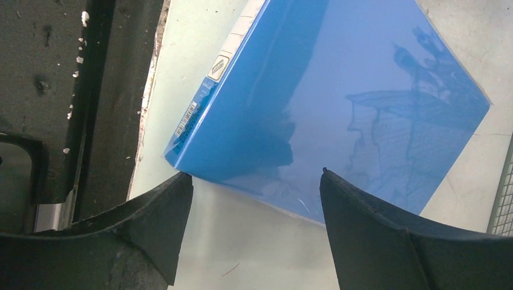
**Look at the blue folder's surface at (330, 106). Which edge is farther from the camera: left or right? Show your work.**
Normal (right, down, forward): x=0.38, y=0.27, z=-0.88
Result: right

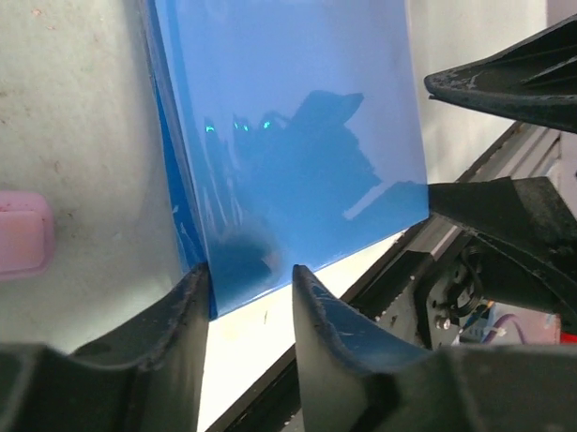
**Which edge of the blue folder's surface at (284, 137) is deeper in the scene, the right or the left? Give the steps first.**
Normal (right, down, forward): x=0.68, y=0.00, z=-0.73
Result: right

